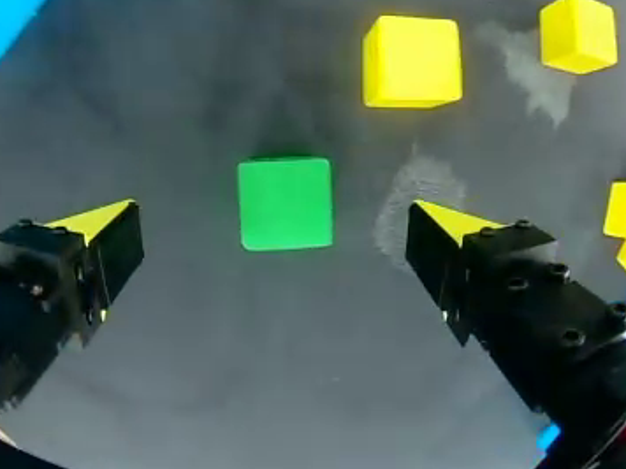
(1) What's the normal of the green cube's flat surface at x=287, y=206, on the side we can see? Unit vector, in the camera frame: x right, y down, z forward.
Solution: [0.10, 0.26, -0.96]
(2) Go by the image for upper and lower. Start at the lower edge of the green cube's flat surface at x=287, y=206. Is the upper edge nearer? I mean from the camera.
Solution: yes
